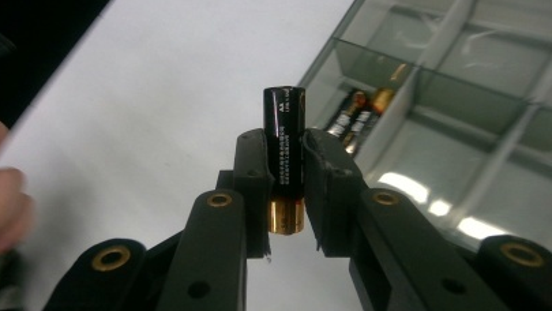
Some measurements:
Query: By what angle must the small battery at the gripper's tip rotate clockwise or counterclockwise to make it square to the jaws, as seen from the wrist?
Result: turn it 3 deg CW
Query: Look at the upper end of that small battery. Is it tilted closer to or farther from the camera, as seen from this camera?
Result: closer
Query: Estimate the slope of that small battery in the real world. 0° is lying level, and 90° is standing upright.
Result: 32 deg
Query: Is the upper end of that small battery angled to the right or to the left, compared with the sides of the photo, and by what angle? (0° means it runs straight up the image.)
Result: 2 deg left
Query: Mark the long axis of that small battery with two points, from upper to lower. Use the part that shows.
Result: x=284, y=86 and x=288, y=233
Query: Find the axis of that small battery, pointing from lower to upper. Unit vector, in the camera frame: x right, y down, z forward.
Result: (-0.04, -0.97, -0.23)
